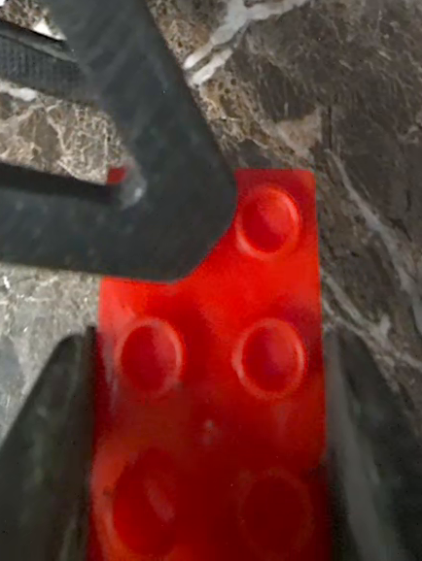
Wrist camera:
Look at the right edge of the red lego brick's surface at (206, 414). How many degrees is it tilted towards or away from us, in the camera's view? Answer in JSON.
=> {"direction": "none", "degrees": 0}
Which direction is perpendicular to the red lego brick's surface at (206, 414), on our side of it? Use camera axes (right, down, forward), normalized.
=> (0.01, 0.06, -1.00)
